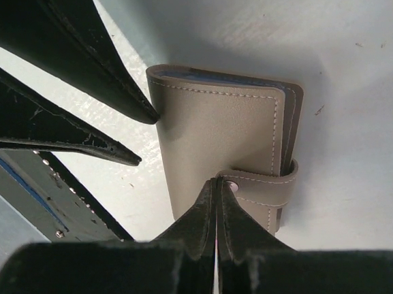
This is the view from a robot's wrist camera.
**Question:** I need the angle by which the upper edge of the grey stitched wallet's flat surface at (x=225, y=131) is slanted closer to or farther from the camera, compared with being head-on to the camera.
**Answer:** 33° closer

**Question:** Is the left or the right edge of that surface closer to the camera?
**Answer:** right

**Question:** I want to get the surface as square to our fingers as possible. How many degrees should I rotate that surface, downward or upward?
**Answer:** turn it 14° down

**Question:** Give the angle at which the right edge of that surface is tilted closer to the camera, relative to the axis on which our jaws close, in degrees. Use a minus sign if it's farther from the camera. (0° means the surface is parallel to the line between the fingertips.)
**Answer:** 24

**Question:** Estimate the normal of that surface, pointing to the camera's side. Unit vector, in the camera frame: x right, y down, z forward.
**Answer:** [-0.46, 0.54, -0.71]

